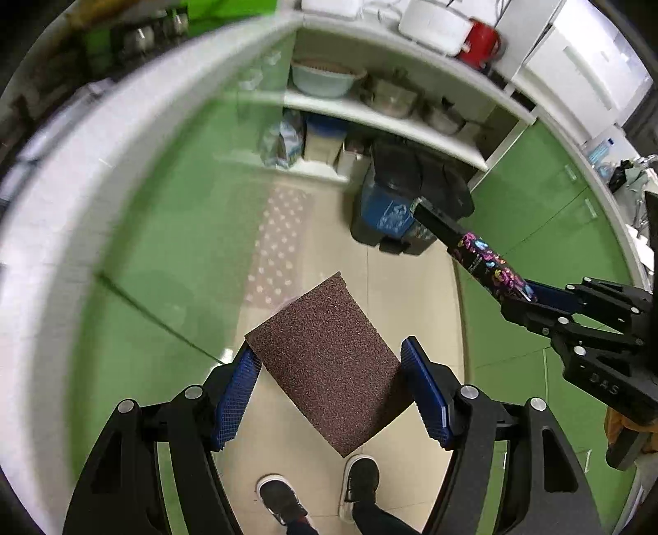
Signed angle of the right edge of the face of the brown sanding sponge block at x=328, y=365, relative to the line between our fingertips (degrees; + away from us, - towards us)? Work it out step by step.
Normal (right, down, forward): x=0.14, y=-0.19, z=-0.97
Line between the fingertips: x=1.00, y=0.01, z=0.00
Result: 8

